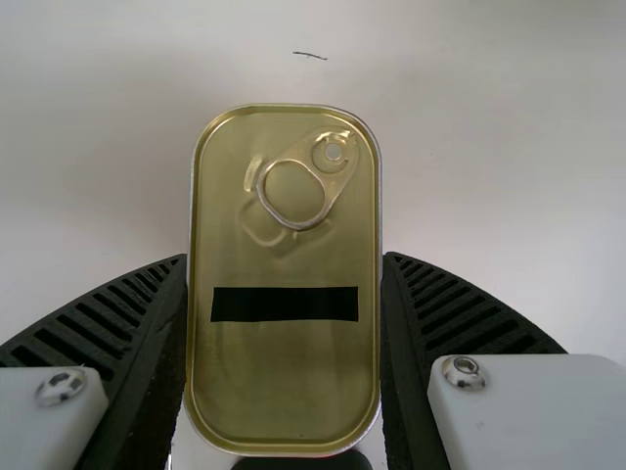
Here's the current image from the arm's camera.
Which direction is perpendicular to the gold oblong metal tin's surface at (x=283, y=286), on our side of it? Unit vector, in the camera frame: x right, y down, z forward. [0.01, -0.08, -1.00]
